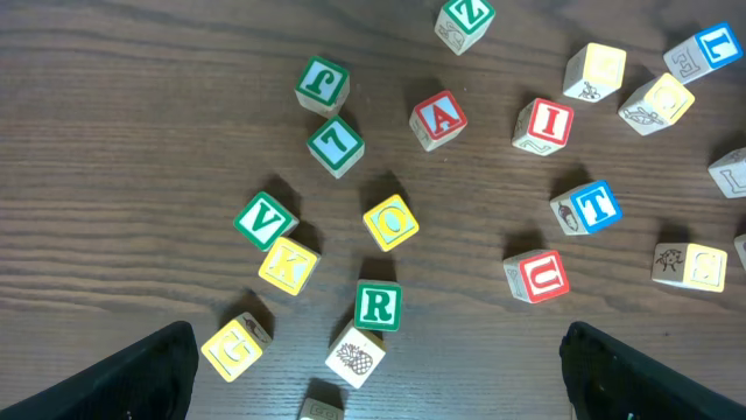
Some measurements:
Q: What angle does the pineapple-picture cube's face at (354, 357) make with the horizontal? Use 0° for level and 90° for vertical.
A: 1 deg
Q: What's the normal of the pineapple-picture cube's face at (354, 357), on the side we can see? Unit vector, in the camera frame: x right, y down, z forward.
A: [0.04, -0.08, -1.00]
